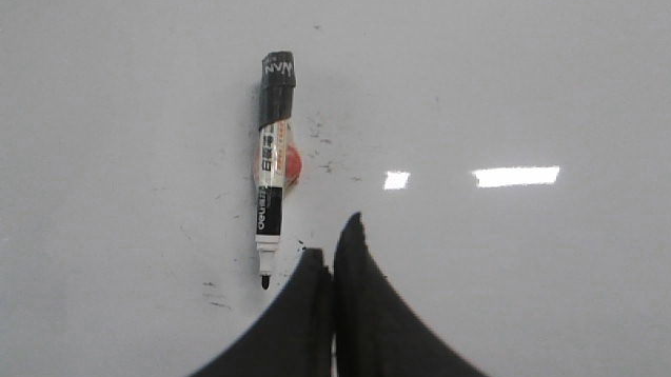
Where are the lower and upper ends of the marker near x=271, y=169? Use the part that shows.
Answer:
x=265, y=289 and x=278, y=51
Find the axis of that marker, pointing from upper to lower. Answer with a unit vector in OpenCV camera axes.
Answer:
[-0.04, 1.00, -0.05]
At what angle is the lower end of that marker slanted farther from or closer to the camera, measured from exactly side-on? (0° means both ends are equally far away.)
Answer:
Closer by 5 degrees.
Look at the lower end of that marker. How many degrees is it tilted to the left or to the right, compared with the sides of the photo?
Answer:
Left by 3 degrees.
